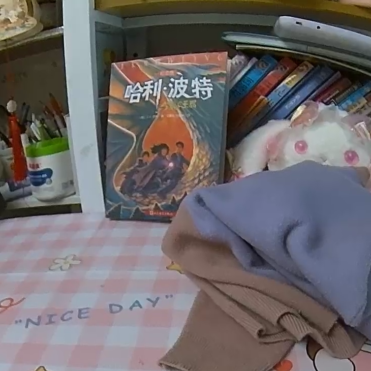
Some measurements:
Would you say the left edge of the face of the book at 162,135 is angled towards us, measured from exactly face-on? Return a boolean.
False
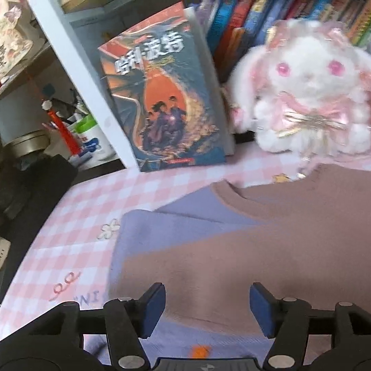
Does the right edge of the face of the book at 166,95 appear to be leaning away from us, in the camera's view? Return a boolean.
False
